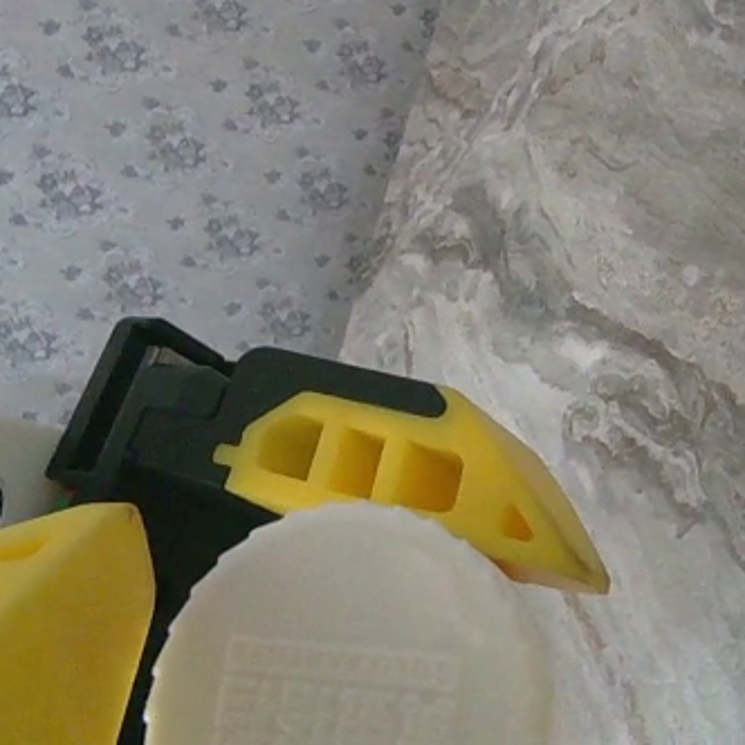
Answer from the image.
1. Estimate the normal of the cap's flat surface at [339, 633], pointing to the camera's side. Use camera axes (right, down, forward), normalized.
x=-0.19, y=-0.29, z=-0.94
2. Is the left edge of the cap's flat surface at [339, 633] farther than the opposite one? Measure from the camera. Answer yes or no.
yes
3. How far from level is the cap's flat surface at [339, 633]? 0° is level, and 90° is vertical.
51°
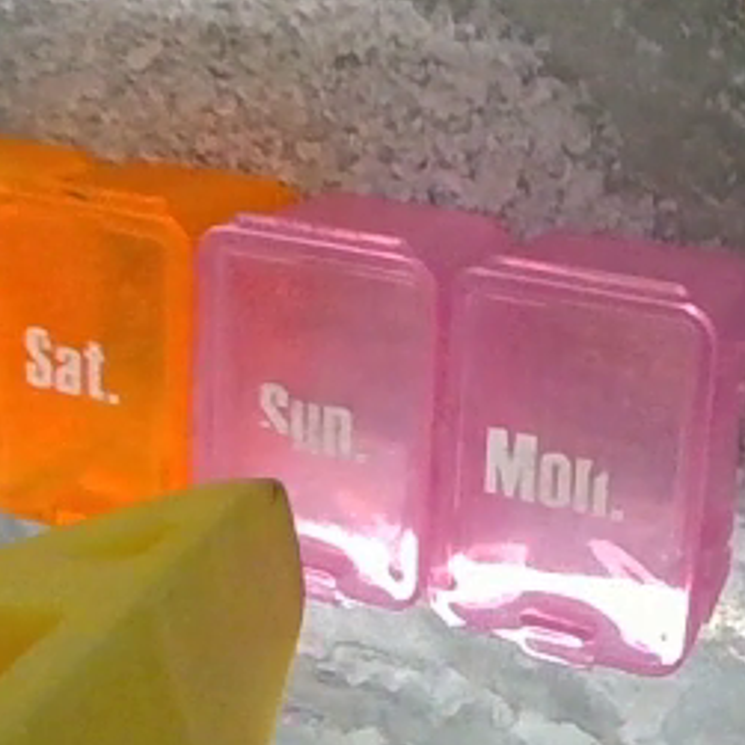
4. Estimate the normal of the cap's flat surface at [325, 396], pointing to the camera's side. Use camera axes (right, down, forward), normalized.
x=-0.50, y=0.32, z=-0.81
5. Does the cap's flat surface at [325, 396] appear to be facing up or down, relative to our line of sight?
down
